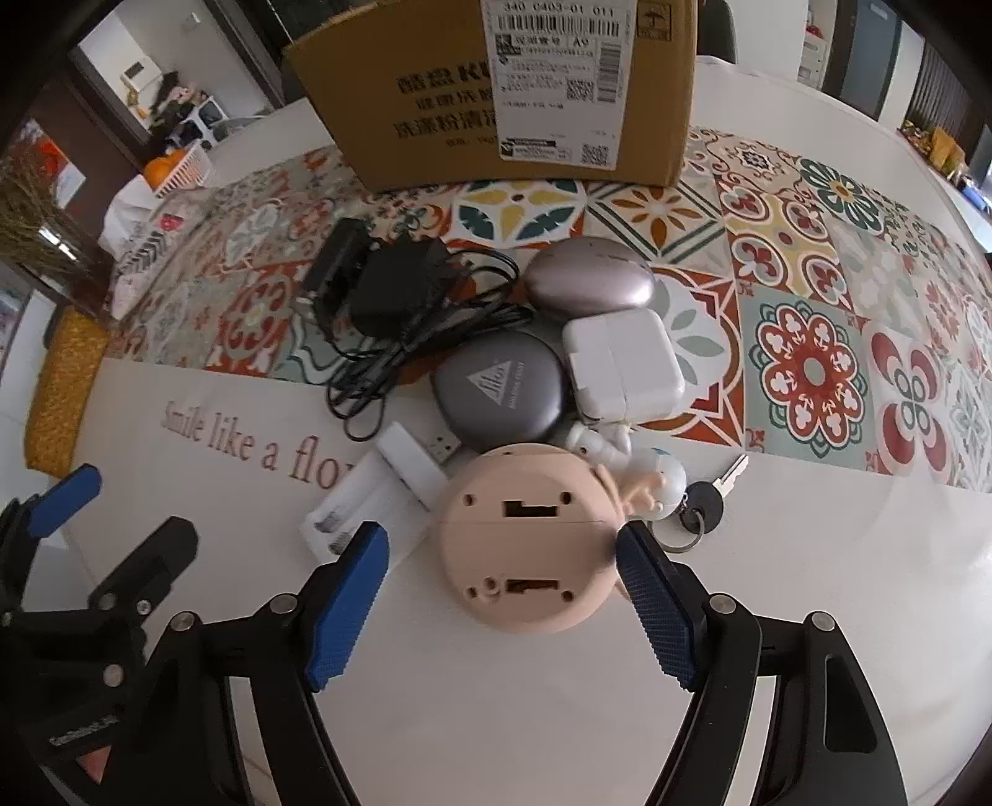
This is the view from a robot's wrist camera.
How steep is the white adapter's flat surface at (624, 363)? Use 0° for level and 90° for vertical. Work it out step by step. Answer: Normal (right, down, forward): (-0.19, -0.38, -0.91)
Up: (-0.20, -0.35, -0.91)
Result: 2 deg
